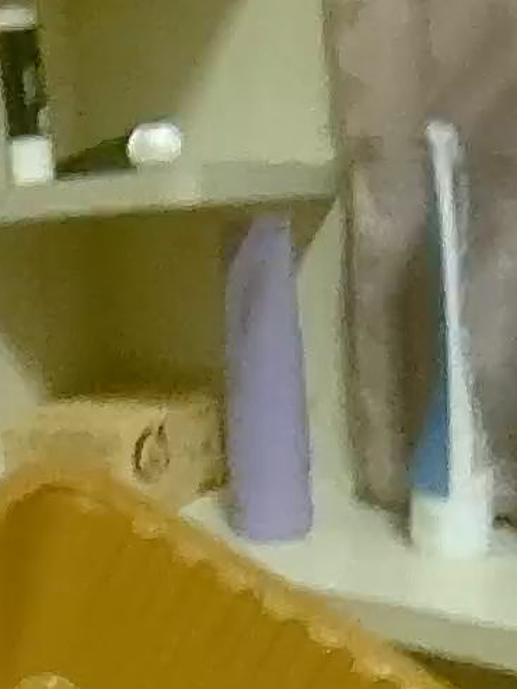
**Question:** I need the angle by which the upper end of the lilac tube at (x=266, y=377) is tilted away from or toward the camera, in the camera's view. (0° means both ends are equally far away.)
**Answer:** toward by 7 deg

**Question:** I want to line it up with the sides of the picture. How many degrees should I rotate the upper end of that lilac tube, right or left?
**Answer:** turn it right by 4 deg

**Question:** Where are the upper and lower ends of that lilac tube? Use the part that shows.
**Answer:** (x=253, y=215) and (x=275, y=541)

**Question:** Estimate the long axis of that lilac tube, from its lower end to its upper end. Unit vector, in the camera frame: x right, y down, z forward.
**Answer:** (-0.06, -0.99, -0.09)

